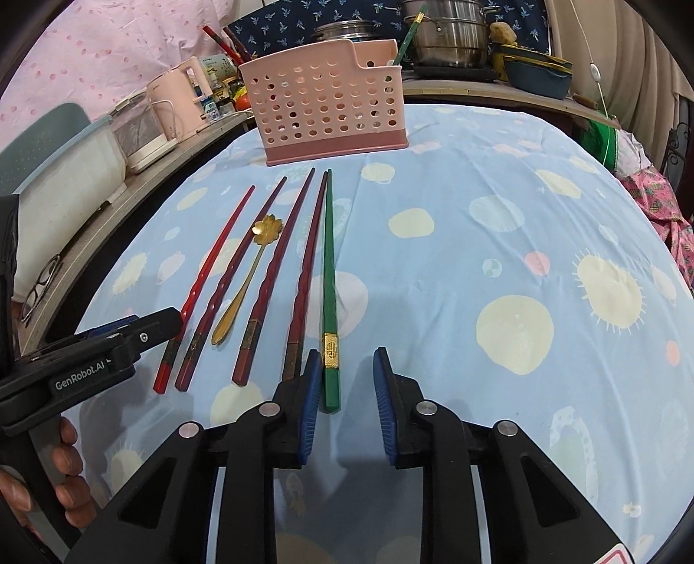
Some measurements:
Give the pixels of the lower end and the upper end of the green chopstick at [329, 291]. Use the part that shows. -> [332, 412] and [329, 169]
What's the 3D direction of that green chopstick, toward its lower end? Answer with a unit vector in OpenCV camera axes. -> (0.05, 0.73, -0.68)
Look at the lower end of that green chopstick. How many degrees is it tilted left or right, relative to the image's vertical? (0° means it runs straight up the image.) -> 1 degree right
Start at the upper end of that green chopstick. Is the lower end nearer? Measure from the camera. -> yes
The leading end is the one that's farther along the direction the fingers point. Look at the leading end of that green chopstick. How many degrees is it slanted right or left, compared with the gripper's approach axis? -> 4 degrees left
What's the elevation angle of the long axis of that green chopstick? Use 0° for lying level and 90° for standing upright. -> 1 degree
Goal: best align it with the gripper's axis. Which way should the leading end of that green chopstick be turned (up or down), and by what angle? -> turn it 35 degrees down
